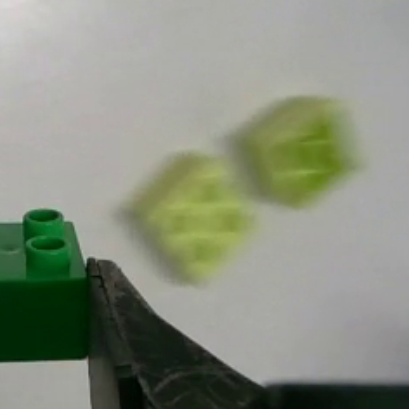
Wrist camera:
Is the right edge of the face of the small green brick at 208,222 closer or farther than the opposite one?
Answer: Farther
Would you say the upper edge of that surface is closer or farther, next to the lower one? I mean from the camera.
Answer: Closer
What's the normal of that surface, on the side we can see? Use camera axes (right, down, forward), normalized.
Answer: (0.55, 0.29, -0.79)
